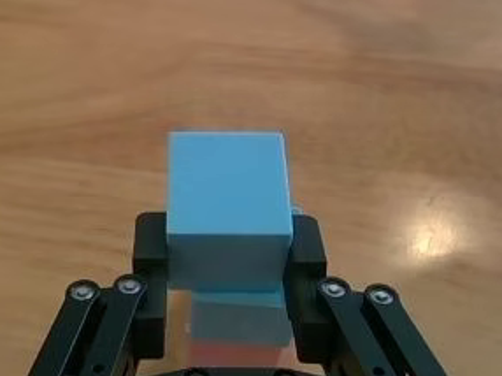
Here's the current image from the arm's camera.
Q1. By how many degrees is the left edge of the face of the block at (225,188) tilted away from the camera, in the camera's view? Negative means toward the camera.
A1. -2

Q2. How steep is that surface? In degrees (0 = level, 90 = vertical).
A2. 7 deg

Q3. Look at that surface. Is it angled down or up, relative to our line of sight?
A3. up

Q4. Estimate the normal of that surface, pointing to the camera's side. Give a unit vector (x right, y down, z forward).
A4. [0.06, -0.62, -0.78]

